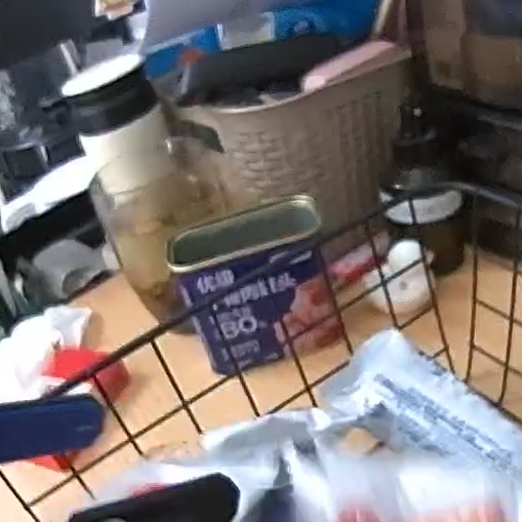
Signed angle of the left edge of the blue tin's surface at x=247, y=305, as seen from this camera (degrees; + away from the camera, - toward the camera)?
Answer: -7
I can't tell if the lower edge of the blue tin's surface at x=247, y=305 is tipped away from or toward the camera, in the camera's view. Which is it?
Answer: away
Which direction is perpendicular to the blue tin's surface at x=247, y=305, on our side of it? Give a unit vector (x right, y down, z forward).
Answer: x=0.12, y=0.50, z=-0.86
